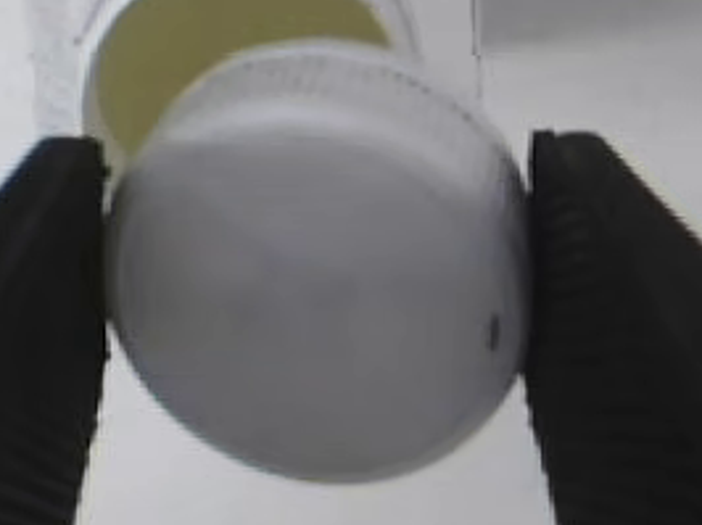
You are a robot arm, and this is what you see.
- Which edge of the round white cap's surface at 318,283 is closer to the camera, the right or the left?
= The right edge
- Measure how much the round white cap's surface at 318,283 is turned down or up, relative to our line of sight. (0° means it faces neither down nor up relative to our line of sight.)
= 29° down
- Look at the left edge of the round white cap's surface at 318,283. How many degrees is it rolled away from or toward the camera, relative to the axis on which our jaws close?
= 9° away from the camera
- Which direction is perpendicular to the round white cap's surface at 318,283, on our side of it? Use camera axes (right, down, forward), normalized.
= [-0.11, 0.47, -0.88]
